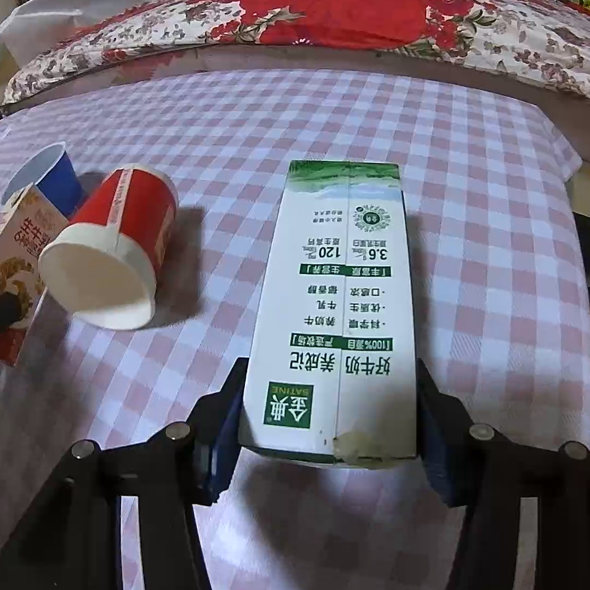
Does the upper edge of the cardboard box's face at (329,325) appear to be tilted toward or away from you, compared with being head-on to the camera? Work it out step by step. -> Normal (right, down, forward): [-0.13, -0.51, -0.85]
Result: Away from me
